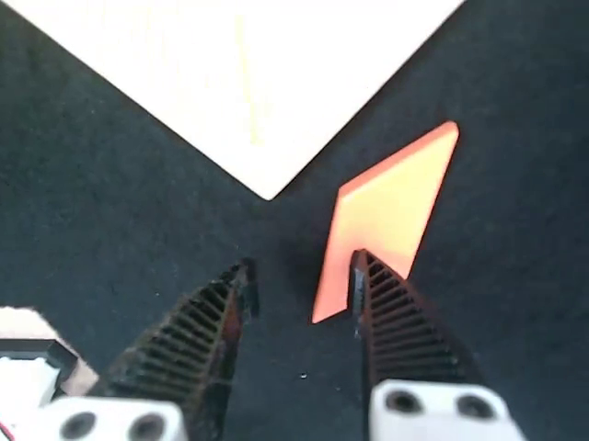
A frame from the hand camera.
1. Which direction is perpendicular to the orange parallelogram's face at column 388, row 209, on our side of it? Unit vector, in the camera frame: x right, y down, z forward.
x=-0.06, y=0.48, z=-0.88
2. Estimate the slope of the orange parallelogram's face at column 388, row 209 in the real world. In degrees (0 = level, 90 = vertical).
2°
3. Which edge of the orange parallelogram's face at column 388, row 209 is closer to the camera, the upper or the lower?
upper
